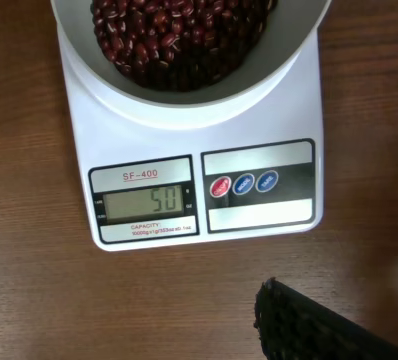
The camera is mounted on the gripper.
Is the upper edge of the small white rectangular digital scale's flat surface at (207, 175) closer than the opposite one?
yes

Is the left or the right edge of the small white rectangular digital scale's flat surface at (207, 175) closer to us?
left

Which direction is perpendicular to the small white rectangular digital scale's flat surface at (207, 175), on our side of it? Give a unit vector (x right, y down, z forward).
x=0.15, y=0.24, z=-0.96

